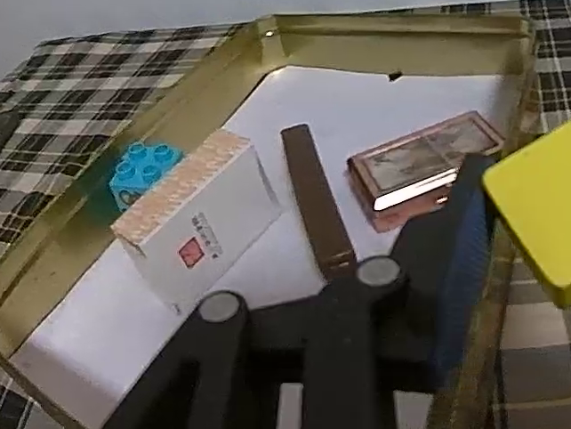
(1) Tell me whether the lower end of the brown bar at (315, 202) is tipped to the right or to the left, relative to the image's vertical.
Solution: Right
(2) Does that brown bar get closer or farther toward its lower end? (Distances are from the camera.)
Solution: Closer
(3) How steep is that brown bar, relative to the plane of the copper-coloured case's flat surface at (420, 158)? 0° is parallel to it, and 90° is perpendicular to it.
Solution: 2 degrees
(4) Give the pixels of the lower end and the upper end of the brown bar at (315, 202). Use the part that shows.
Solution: (344, 276) and (290, 126)
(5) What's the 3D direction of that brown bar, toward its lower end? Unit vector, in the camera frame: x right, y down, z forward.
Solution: x=0.17, y=0.64, z=-0.75
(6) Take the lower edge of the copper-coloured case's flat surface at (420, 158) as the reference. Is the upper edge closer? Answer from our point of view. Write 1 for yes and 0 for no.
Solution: 0
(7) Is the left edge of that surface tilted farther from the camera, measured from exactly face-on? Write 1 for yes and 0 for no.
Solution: 1
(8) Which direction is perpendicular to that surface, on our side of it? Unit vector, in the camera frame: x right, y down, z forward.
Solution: x=-0.31, y=-0.72, z=-0.62
